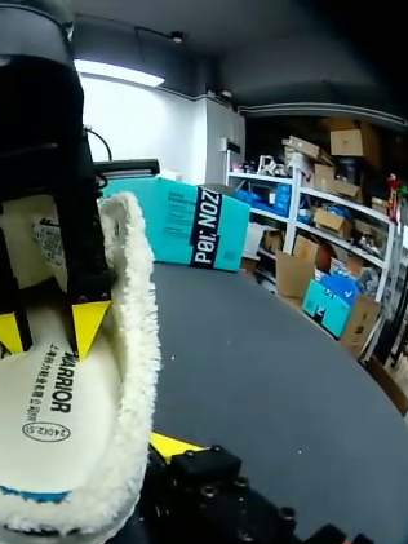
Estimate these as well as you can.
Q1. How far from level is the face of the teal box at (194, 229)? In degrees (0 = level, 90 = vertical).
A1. 89 deg

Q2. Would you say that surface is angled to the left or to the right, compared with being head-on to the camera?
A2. to the right

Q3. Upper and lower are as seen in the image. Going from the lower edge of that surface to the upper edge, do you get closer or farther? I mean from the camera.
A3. closer

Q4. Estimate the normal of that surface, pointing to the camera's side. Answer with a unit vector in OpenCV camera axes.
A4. x=0.57, y=0.33, z=-0.76

